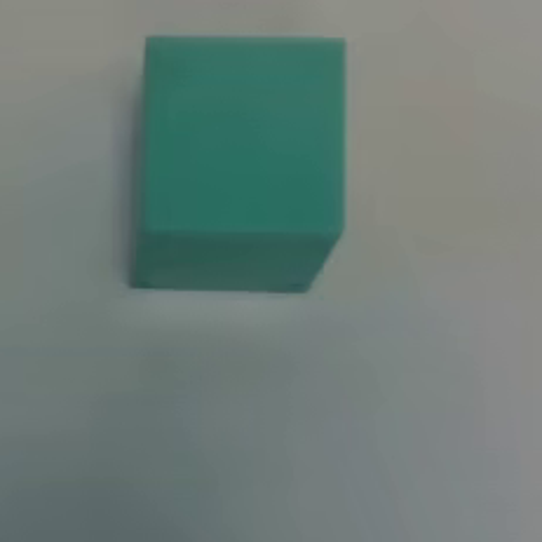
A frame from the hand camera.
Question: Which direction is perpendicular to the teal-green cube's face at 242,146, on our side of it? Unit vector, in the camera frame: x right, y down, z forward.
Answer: x=0.12, y=-0.34, z=-0.93

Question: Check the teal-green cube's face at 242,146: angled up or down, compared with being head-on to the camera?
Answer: Up.

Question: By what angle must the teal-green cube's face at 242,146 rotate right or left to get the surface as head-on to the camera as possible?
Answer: Turn it 6° left.

